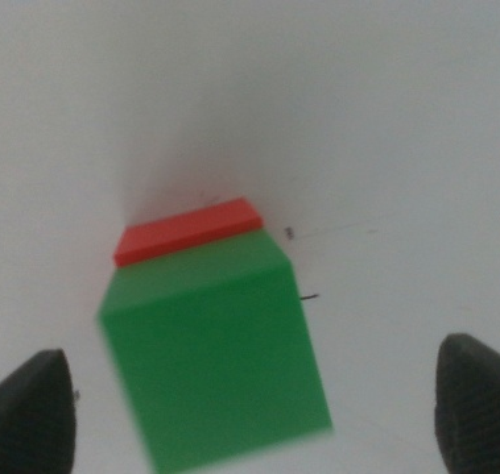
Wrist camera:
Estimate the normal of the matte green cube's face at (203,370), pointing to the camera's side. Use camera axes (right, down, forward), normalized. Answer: x=0.15, y=0.11, z=-0.98
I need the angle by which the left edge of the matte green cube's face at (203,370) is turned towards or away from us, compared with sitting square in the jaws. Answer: 8° towards us
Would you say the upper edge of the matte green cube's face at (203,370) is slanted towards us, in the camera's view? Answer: yes
